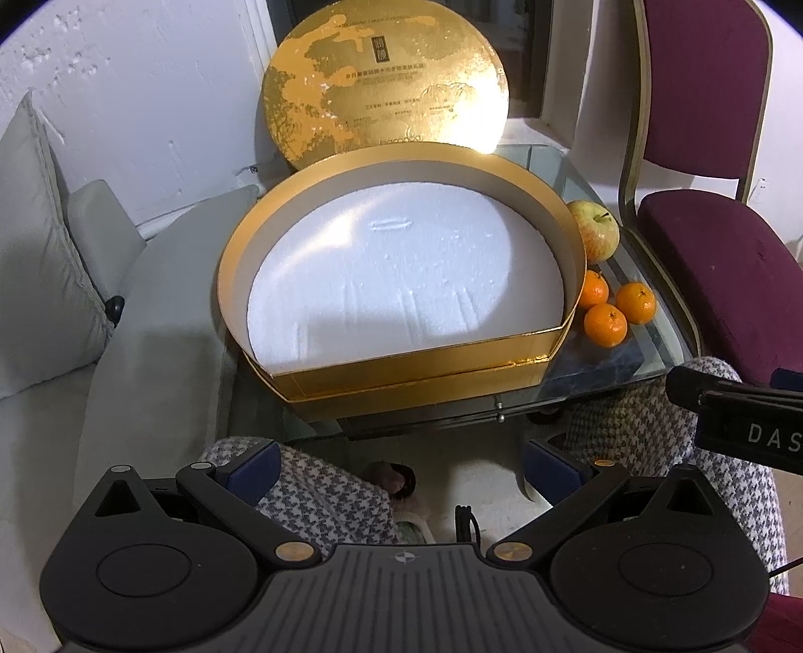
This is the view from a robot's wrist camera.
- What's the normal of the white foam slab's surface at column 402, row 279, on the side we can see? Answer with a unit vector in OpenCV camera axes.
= (-0.09, -0.56, -0.82)
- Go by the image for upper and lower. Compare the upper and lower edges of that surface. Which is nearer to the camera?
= Lower
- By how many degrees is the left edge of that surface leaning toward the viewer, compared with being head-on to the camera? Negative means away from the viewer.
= -7
